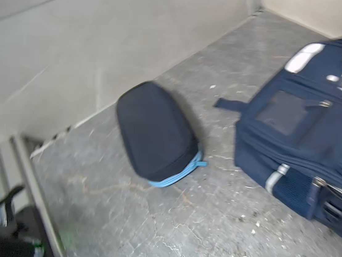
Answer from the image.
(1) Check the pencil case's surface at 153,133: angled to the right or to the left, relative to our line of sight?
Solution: left
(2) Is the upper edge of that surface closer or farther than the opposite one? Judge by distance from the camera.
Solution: farther
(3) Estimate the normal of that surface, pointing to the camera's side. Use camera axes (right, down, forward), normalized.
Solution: [-0.49, -0.59, -0.65]
